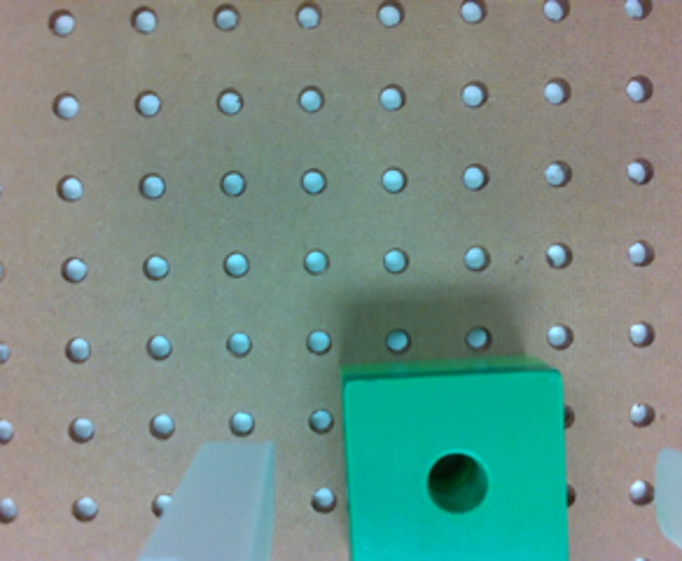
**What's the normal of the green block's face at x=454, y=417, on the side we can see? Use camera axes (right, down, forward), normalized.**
x=0.05, y=0.05, z=-1.00

